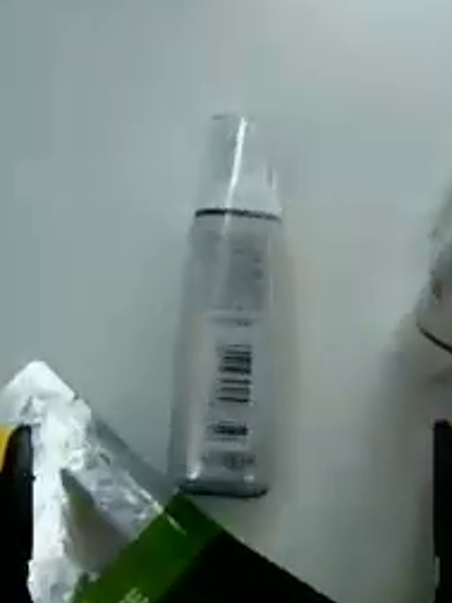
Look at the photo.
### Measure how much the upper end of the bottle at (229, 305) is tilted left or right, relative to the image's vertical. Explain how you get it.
Ends: upper (237, 115); lower (219, 493)
Result: 3° right

